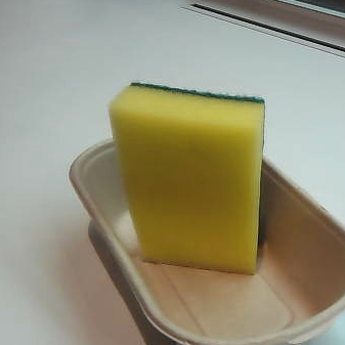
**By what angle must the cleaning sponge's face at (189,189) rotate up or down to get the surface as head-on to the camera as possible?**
Turn it up by 40°.

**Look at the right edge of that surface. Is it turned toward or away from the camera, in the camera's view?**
Toward the camera.

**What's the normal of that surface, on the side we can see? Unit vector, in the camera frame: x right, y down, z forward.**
(-0.25, 0.60, -0.76)

